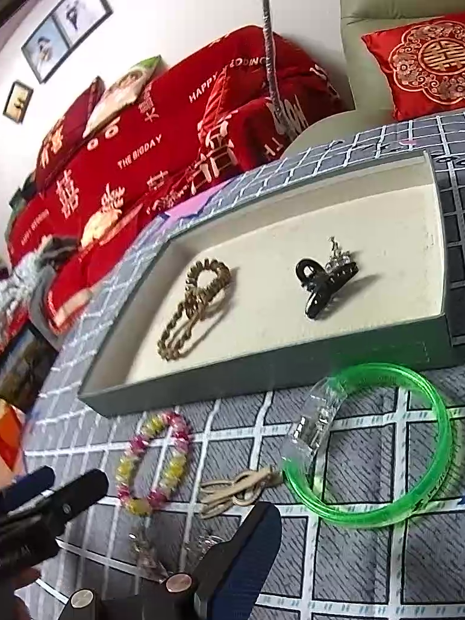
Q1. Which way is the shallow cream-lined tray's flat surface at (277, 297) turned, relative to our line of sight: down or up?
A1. up

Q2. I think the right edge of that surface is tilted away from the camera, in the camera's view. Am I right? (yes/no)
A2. no

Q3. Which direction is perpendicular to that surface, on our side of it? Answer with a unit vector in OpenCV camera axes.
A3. x=-0.54, y=-0.68, z=-0.50

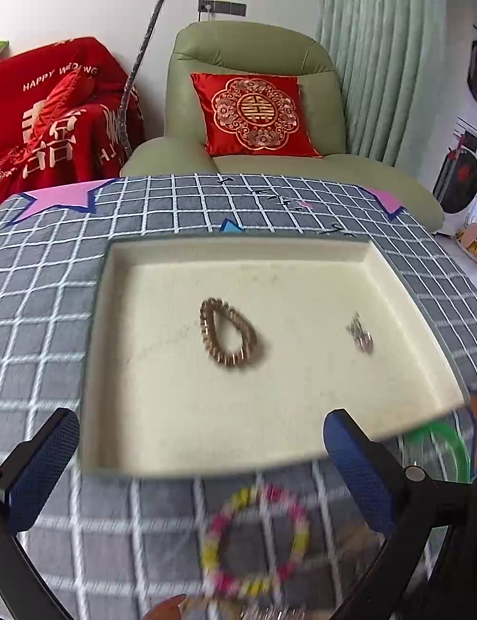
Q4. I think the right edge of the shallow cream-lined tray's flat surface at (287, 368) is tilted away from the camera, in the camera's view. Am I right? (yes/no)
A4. yes

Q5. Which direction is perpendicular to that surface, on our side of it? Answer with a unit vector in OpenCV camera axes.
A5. x=0.13, y=-0.67, z=-0.73

